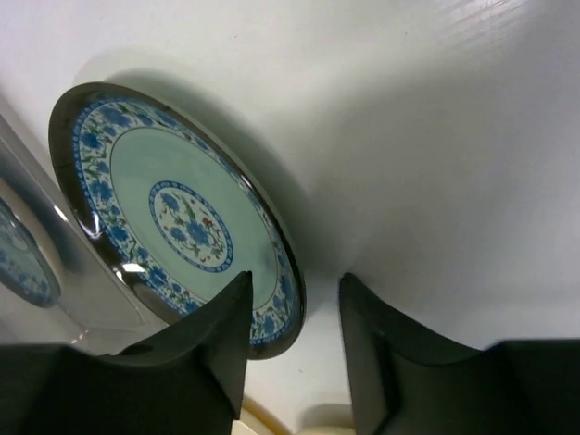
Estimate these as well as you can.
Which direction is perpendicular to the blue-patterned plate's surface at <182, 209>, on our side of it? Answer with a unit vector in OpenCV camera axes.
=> [-0.51, 0.52, -0.68]
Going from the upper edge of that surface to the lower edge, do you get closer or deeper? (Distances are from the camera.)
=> Deeper.
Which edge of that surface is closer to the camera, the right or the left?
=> Right.
